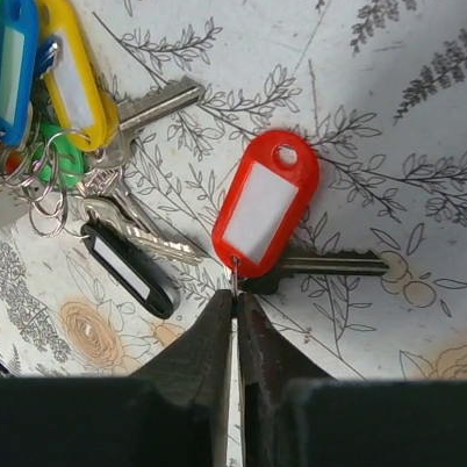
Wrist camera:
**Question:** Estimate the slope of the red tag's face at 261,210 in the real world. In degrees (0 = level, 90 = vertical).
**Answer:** 5 degrees

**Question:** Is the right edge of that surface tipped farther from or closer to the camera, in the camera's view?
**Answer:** closer

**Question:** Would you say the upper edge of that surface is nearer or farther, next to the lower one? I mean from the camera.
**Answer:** nearer

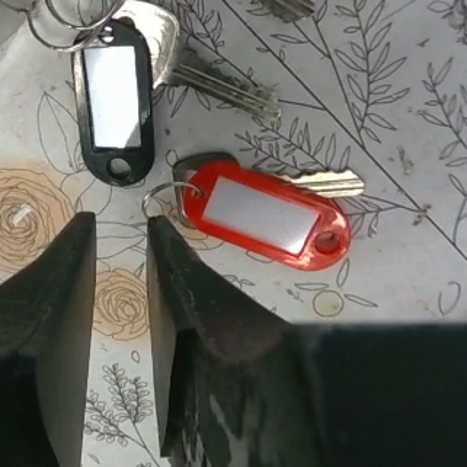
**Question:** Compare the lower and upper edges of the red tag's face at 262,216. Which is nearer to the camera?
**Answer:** upper

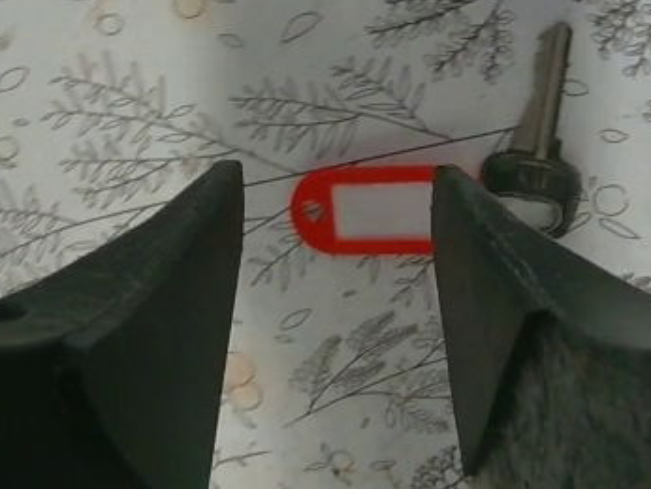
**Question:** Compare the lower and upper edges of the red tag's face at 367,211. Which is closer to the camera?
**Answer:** upper

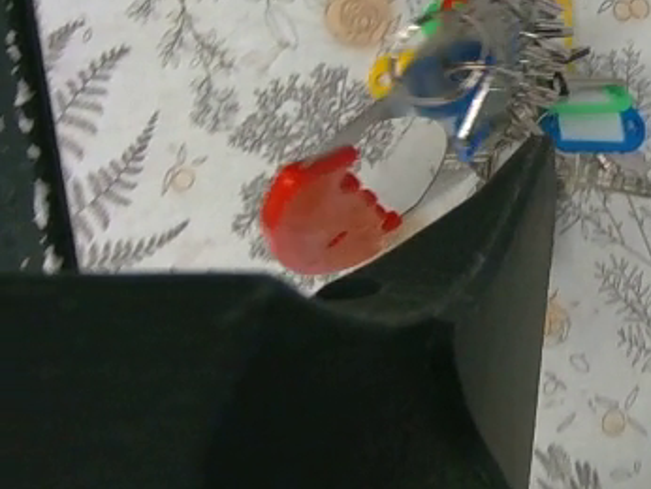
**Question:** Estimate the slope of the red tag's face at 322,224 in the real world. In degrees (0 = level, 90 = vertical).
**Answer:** 64 degrees

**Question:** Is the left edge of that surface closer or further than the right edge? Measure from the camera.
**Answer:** closer

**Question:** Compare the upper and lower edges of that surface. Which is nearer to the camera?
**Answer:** upper

